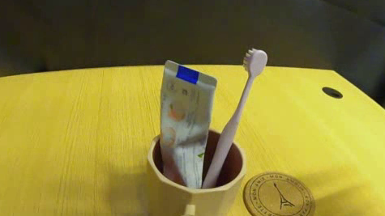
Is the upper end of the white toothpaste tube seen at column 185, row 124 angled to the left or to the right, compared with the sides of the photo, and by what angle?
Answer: To the right by 3 degrees
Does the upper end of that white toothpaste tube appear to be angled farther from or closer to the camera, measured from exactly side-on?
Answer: Closer to the camera
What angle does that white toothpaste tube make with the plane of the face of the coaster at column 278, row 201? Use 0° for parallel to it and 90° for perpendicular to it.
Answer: 73 degrees
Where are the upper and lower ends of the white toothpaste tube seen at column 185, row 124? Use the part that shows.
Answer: column 189, row 61 and column 182, row 188
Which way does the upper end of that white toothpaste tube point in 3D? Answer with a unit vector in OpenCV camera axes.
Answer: (0.05, -0.95, -0.31)
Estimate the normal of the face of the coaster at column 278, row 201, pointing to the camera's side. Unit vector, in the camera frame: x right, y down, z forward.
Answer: (0.14, -0.81, -0.57)
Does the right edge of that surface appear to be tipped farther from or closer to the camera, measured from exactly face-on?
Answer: Farther from the camera
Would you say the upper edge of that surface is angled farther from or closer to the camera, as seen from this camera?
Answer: Farther from the camera
